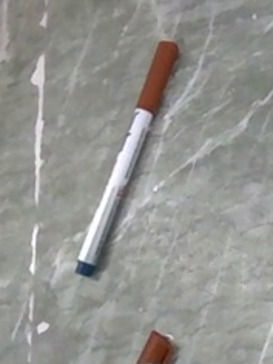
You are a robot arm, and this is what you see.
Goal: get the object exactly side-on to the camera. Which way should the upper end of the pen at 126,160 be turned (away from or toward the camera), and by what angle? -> Turn it 8° toward the camera
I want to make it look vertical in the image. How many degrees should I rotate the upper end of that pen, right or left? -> Turn it 21° left
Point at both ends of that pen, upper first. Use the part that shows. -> 172,42 and 81,275
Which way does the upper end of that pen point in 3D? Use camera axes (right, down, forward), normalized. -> (0.37, -0.92, 0.11)
